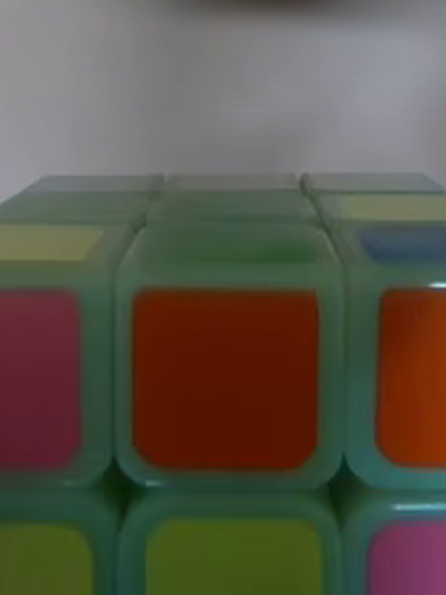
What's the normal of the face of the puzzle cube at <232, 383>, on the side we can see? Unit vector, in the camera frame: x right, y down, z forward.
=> (0.01, 0.26, -0.97)
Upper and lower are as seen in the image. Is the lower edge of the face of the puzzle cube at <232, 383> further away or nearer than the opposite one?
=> further away
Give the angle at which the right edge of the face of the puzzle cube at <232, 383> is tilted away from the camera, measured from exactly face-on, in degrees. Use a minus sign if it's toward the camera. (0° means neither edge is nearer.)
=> 1
